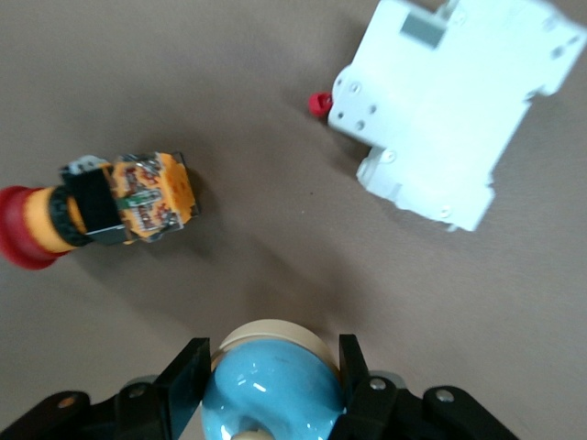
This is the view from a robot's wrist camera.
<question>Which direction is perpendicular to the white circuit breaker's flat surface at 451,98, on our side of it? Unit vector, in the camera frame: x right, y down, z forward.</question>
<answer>x=-0.08, y=0.22, z=-0.97</answer>
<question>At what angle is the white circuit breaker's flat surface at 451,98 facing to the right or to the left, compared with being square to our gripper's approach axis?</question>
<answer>5 deg left</answer>
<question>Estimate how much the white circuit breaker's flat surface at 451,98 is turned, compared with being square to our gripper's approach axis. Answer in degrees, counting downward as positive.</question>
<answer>6</answer>
